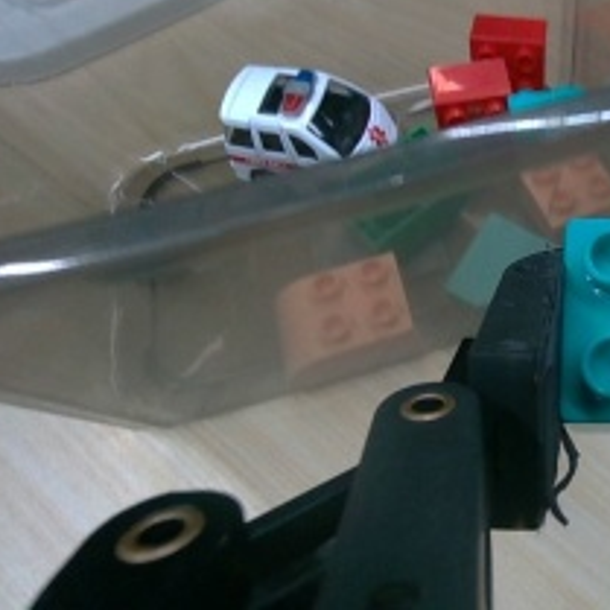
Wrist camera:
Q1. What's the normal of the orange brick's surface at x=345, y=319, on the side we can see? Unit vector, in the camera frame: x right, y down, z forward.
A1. x=0.16, y=0.89, z=-0.42

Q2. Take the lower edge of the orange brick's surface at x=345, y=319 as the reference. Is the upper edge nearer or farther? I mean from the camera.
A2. nearer

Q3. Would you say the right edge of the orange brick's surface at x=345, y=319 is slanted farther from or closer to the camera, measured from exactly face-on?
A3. farther from the camera

